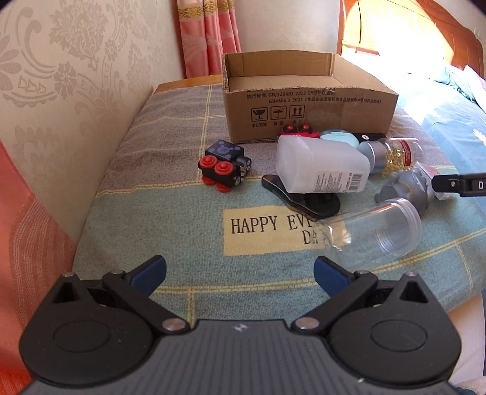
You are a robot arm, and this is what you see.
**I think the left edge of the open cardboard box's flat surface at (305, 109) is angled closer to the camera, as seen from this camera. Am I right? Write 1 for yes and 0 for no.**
1

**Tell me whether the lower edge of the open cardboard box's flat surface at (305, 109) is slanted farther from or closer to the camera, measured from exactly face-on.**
Farther

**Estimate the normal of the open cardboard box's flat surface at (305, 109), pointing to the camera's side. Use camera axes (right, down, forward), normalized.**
x=0.11, y=0.75, z=-0.65

